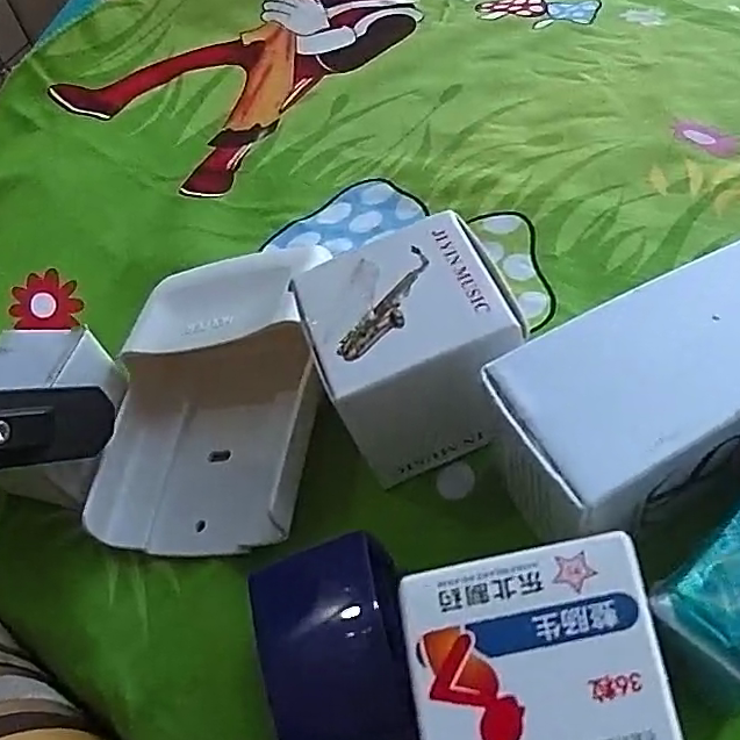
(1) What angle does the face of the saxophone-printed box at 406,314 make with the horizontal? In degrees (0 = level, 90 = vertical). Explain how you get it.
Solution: Normal (right, down, forward): x=-0.26, y=-0.56, z=-0.79
Up: x=-0.26, y=-0.60, z=-0.75
Result: 3 degrees.
